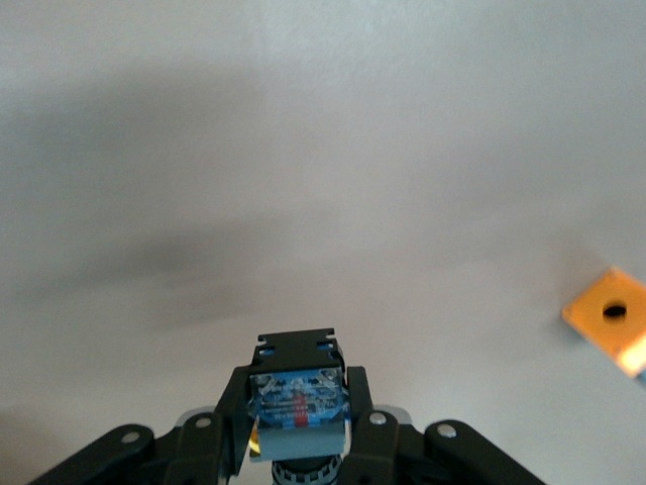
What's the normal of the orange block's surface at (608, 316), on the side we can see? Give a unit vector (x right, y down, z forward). x=-0.76, y=-0.53, z=-0.38
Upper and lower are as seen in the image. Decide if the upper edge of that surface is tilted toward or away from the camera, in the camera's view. Away from the camera
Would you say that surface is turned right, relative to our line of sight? No
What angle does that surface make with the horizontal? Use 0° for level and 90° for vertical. 90°
